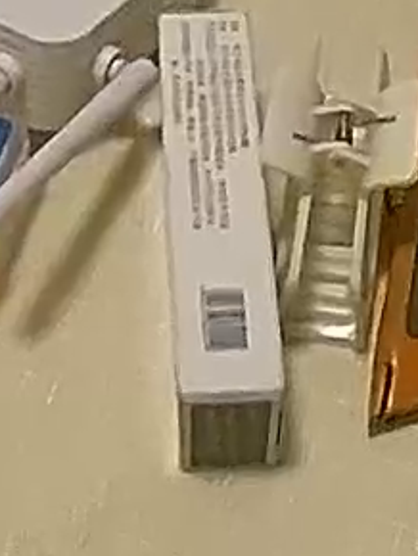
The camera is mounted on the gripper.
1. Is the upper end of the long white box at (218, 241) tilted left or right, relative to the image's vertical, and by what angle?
4 degrees left.
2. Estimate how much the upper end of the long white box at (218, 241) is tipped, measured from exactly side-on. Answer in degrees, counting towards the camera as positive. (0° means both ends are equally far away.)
-34
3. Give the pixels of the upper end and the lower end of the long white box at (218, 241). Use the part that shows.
(203, 11) and (233, 470)
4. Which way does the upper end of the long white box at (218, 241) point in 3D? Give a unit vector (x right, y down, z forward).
[-0.05, -0.85, 0.53]
